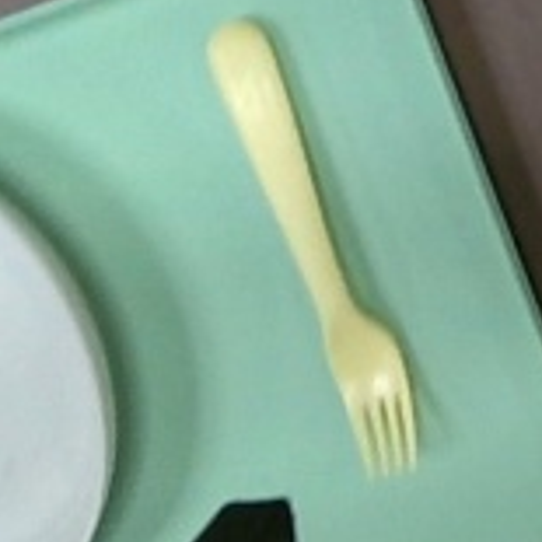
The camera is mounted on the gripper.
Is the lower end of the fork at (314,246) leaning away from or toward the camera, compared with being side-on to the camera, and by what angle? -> away from the camera by 9°
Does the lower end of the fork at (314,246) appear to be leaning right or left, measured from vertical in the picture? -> right
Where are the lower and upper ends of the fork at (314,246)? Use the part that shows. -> (406,468) and (223,24)
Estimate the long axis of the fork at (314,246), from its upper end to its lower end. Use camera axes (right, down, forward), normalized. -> [0.38, 0.91, 0.15]
